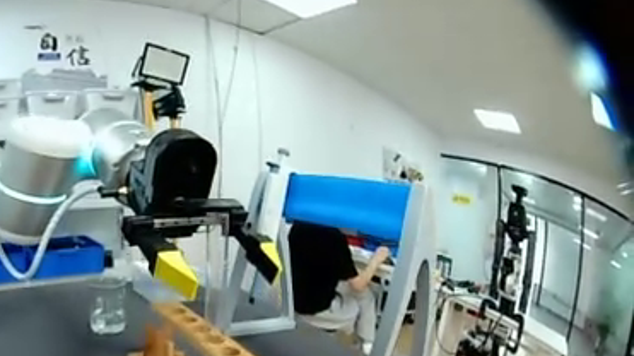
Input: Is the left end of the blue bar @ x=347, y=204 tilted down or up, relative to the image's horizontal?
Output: up
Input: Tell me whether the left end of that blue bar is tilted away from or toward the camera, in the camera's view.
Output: away
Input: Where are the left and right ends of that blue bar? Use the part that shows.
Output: x=284, y=195 and x=408, y=218
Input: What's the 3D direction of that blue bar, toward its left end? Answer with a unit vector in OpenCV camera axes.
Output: [-0.73, -0.01, 0.68]
